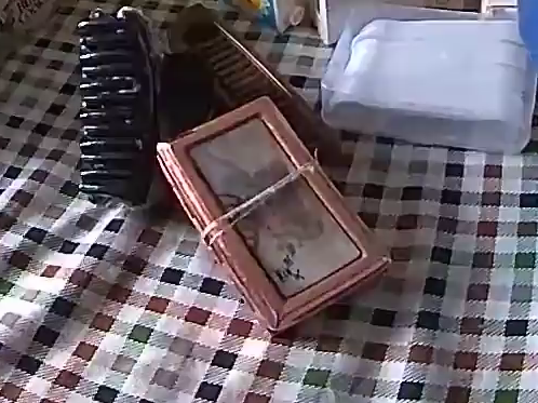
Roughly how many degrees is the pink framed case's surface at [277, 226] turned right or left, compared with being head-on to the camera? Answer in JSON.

{"direction": "right", "degrees": 2}

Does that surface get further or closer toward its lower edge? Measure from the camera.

closer

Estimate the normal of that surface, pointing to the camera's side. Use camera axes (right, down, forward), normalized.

x=0.02, y=-0.33, z=-0.95

